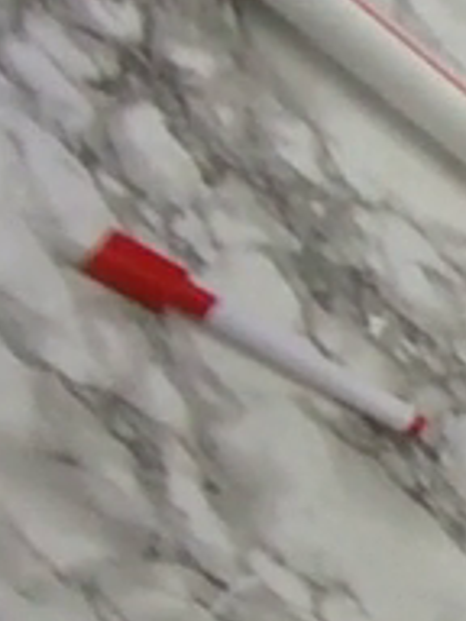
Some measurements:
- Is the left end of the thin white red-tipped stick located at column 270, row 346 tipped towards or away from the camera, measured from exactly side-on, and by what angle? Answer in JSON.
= {"direction": "towards", "degrees": 5}
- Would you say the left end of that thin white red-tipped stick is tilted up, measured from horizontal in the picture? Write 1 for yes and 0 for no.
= 1
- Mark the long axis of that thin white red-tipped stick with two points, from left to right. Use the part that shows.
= column 94, row 246 and column 425, row 436
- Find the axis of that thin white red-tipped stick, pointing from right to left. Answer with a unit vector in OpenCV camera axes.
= [-0.82, -0.56, -0.06]
